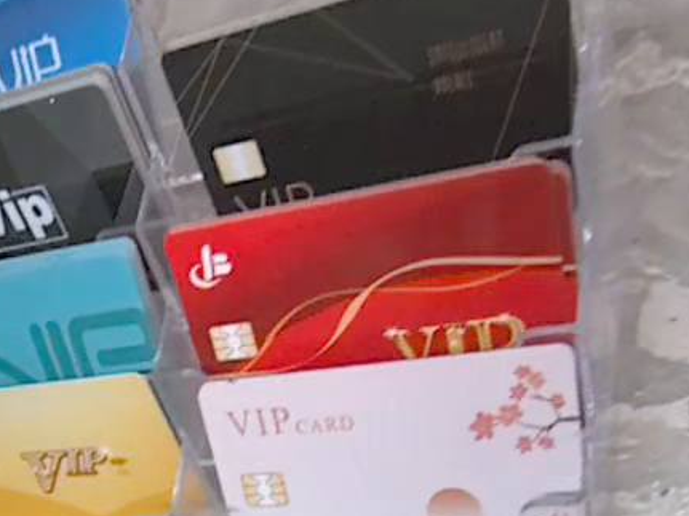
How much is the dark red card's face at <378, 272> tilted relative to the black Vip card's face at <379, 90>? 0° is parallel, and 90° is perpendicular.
11°

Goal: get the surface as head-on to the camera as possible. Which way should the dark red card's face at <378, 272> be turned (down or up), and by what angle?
Turn it 26° up

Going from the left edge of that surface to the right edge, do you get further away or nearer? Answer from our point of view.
Nearer

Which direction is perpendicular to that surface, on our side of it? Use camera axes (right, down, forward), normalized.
x=-0.27, y=0.41, z=-0.87

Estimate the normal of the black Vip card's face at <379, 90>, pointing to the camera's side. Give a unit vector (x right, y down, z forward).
x=-0.22, y=0.58, z=-0.78

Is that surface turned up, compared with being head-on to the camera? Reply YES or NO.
NO

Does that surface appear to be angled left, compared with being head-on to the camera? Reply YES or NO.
YES

